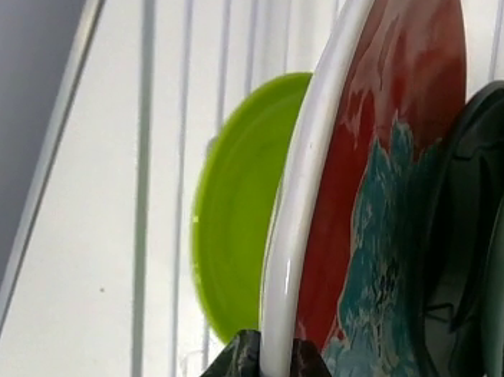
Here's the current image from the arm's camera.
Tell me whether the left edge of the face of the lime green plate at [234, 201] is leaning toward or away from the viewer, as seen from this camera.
Toward

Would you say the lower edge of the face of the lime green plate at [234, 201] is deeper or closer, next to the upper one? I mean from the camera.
Deeper

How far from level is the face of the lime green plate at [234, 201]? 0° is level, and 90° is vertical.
75°

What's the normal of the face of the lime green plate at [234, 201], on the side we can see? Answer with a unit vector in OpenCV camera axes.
[0.77, 0.15, -0.62]

